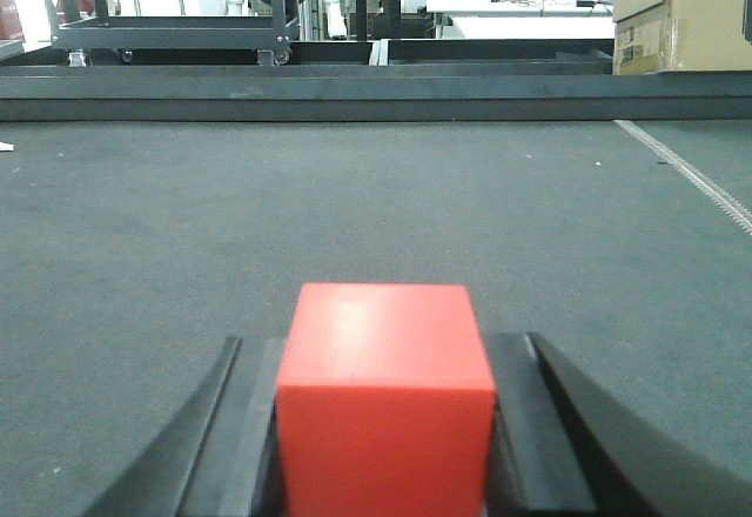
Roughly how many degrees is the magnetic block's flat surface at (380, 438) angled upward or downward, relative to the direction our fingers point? 0 degrees
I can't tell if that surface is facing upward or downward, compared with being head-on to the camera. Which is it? downward
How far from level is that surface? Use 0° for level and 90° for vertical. 86 degrees
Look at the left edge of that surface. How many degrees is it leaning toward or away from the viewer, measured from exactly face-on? toward the viewer by 1 degree
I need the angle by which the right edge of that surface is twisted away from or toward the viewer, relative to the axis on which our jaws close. 0 degrees
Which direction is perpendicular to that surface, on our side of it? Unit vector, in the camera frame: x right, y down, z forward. (0.01, 0.43, -0.90)
